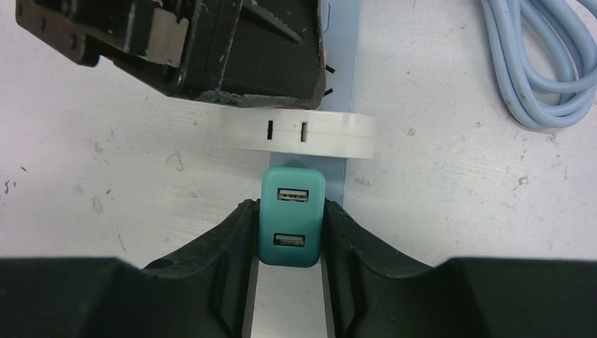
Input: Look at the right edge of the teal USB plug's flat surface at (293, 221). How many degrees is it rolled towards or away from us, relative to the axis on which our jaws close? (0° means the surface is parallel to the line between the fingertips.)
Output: 0°
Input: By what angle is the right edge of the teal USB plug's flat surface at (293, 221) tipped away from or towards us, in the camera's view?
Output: 0°
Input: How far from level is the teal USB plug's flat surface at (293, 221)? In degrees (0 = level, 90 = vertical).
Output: 3°
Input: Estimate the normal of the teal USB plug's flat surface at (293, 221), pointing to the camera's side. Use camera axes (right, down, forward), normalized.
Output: x=0.02, y=0.01, z=-1.00
